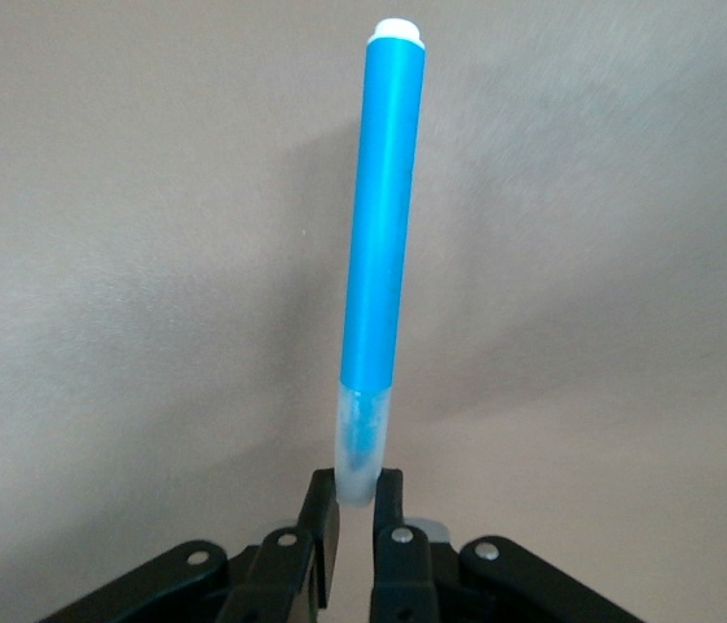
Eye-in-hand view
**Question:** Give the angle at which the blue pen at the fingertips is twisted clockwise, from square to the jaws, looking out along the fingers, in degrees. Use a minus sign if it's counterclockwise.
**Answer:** 6

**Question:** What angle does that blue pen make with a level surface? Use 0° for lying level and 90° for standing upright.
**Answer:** 5 deg

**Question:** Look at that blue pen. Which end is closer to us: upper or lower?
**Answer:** upper

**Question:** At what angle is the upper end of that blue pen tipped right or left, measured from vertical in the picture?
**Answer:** right by 5 deg

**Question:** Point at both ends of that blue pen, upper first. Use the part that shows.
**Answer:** (398, 19) and (355, 505)

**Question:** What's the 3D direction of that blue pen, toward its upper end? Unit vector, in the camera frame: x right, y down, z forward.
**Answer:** [0.08, -0.96, -0.26]

